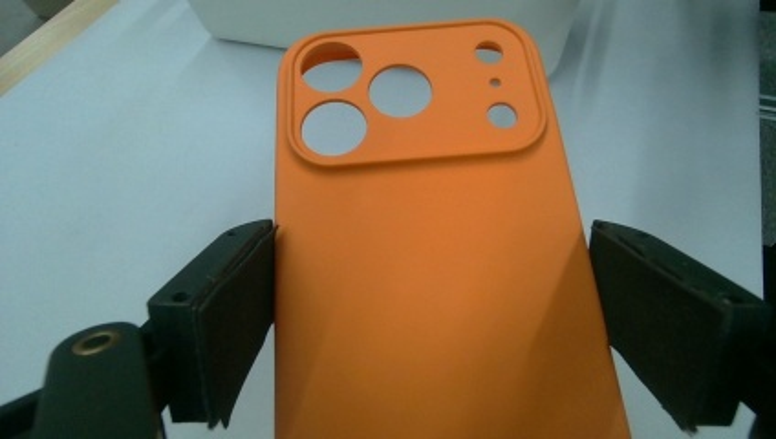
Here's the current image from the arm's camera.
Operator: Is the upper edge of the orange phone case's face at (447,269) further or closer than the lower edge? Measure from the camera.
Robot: Further.
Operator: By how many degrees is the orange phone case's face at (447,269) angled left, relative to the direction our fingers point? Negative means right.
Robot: 1
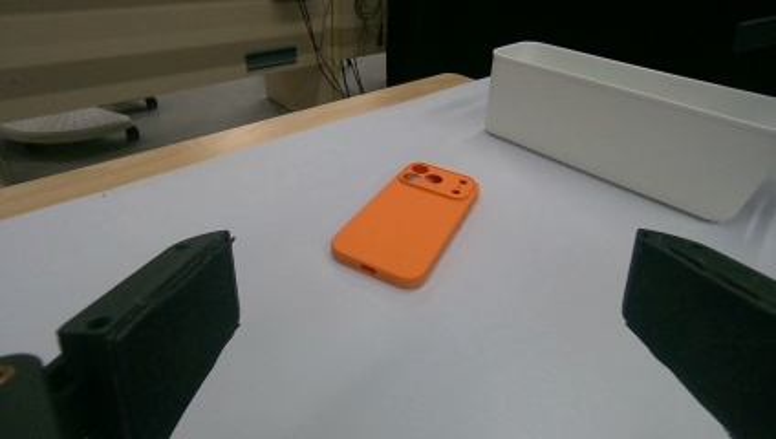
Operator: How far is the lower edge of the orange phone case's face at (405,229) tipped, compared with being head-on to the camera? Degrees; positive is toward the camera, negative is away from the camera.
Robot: 51
